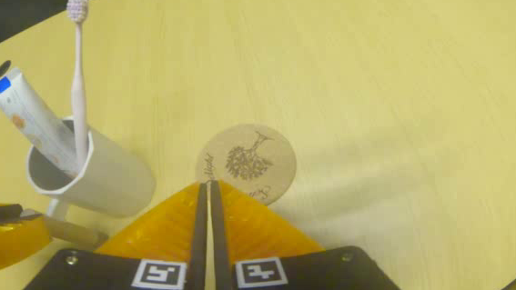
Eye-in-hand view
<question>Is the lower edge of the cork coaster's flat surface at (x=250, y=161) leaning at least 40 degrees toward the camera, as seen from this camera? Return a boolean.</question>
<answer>False</answer>
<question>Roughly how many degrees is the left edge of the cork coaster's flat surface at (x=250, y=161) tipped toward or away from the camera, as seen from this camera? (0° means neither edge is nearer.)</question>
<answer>Away from the camera by 12 degrees</answer>
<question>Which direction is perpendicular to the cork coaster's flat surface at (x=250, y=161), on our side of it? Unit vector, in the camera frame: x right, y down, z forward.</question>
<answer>x=-0.19, y=-0.38, z=-0.91</answer>
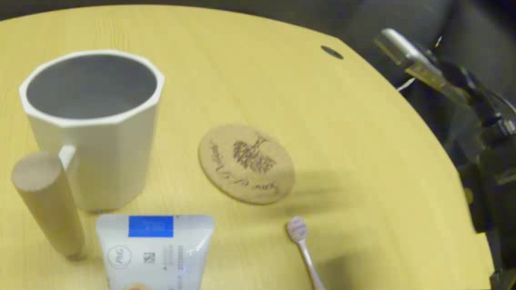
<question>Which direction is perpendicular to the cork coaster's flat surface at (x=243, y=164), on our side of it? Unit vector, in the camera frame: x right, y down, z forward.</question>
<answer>x=0.37, y=-0.66, z=-0.65</answer>
